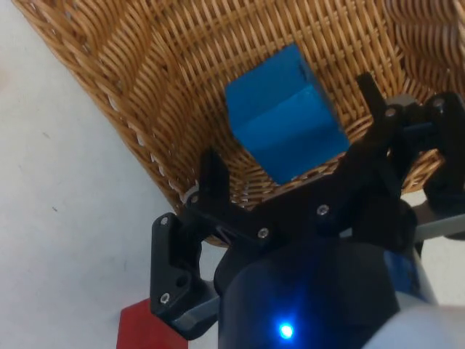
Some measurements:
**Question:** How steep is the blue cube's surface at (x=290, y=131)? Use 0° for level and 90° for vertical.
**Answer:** 3°.

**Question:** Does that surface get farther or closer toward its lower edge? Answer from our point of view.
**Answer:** Farther.

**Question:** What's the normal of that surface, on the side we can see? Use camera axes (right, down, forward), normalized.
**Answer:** (0.03, 0.67, -0.75)

